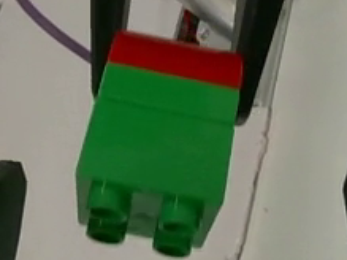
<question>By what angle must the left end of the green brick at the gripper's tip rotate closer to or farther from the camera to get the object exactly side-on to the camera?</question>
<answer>turn it 1° closer to the camera</answer>
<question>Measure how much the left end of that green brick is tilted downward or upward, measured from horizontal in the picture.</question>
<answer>12° up</answer>
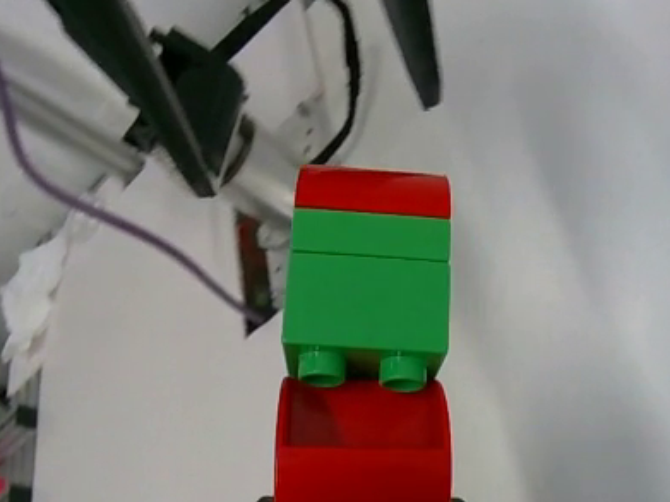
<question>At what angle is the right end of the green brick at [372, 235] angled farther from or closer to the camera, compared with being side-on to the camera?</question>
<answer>1° closer</answer>
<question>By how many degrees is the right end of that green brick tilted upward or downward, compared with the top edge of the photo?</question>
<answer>6° down</answer>
